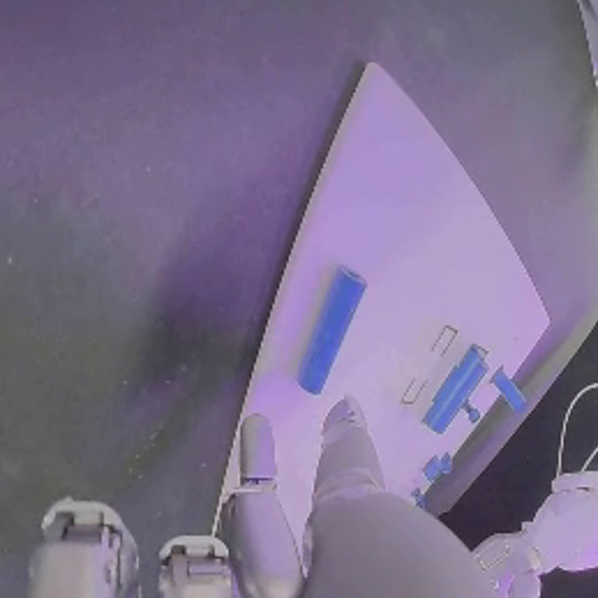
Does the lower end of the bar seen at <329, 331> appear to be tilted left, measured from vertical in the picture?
Yes.
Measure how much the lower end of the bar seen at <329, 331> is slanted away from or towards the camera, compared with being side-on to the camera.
20° away from the camera.
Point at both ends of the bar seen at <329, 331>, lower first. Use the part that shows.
<305, 389> and <354, 273>
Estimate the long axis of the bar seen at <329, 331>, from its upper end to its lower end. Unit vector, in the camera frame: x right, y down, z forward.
[-0.38, 0.87, 0.30]
